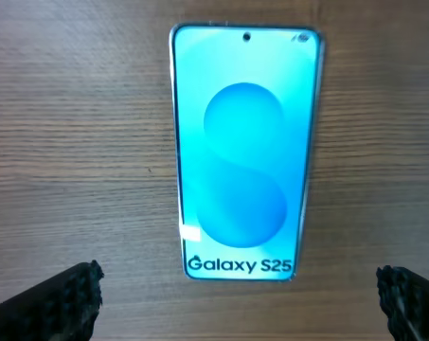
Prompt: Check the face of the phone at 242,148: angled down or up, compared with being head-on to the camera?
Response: Down

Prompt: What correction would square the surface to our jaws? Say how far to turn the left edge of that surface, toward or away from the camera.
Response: Turn it away from the camera by 1 deg

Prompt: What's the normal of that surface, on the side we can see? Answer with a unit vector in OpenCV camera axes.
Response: [-0.08, 0.37, -0.92]

